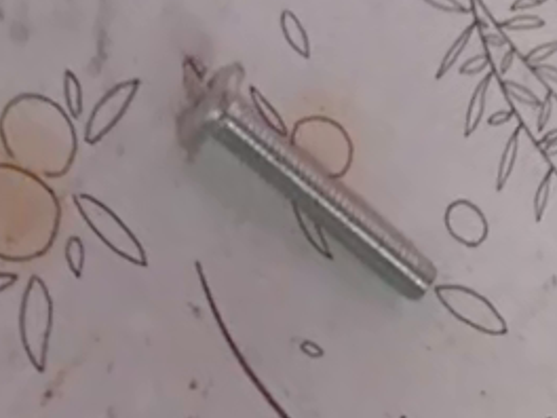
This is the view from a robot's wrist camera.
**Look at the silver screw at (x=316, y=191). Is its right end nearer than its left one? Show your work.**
Ends: right (x=431, y=287); left (x=196, y=93)
Axis, left to right (right, down, forward): x=0.79, y=0.59, z=0.16
Result: no

